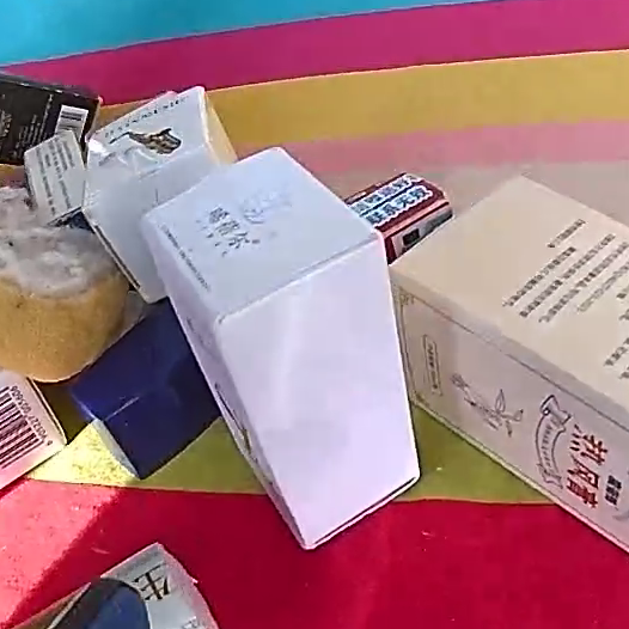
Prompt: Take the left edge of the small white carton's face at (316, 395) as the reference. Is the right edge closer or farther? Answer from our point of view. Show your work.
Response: Normal (right, down, forward): (0.42, 0.56, -0.72)
Result: farther

